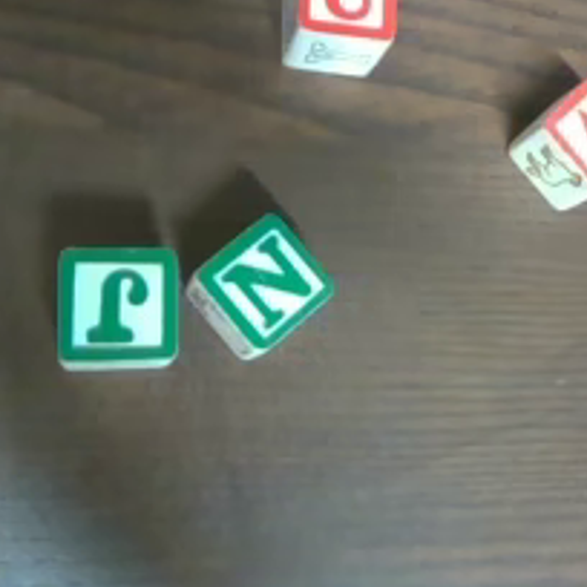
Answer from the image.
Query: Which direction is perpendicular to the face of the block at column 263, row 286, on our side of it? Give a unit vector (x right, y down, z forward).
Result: x=0.18, y=-0.13, z=-0.98
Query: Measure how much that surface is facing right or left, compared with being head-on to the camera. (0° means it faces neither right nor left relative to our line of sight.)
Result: 9° right
